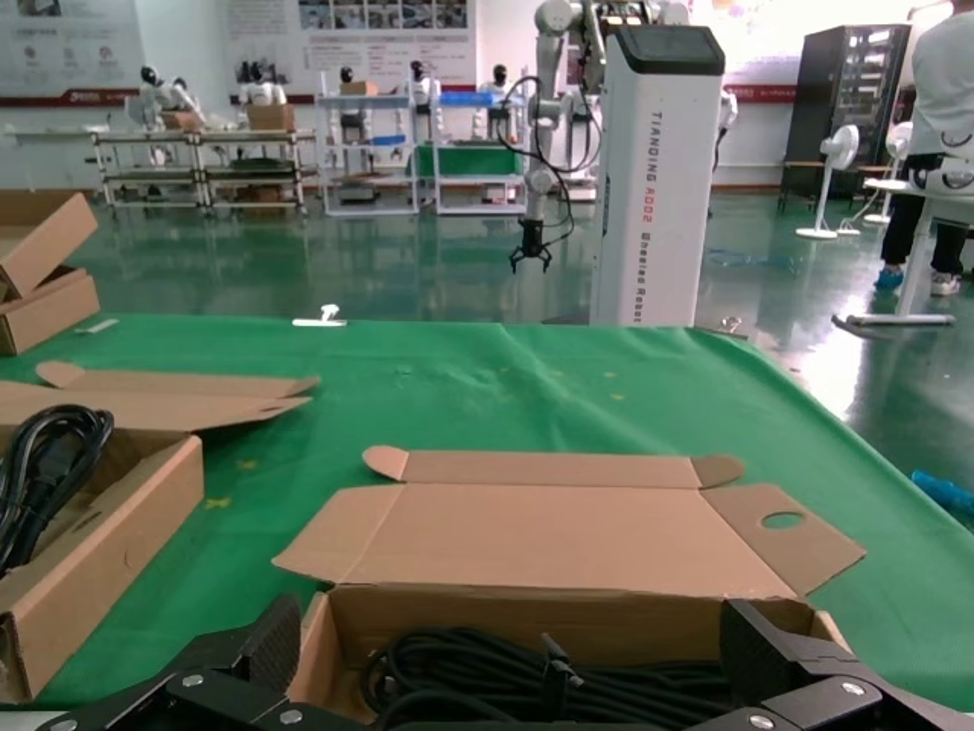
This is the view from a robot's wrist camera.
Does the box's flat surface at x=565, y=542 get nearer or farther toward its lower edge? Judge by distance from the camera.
Nearer.
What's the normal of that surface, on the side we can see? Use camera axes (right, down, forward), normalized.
x=-0.01, y=-0.99, z=-0.16
